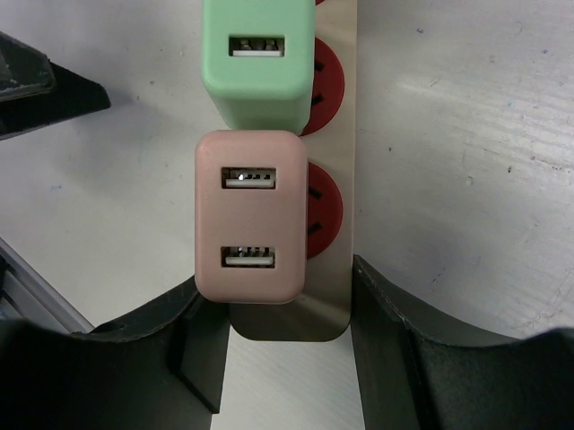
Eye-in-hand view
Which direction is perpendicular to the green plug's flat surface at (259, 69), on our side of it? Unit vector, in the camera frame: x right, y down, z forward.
(-0.11, 0.00, -0.99)
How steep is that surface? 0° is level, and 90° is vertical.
24 degrees
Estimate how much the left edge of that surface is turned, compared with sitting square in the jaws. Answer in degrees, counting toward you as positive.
-5
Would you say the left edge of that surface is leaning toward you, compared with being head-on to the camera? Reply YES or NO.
NO
